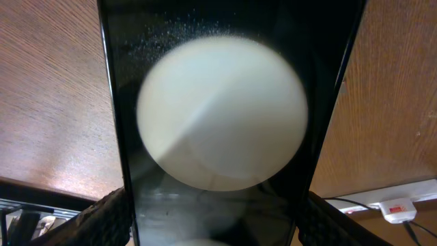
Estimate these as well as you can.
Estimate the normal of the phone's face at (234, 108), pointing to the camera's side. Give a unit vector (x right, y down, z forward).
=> [0.01, 0.41, -0.91]
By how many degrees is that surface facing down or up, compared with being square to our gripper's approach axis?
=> 2 degrees up
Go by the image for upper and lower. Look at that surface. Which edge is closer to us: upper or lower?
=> Upper
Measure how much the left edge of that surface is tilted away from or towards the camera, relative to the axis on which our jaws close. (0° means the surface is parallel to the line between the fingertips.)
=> 1 degree towards
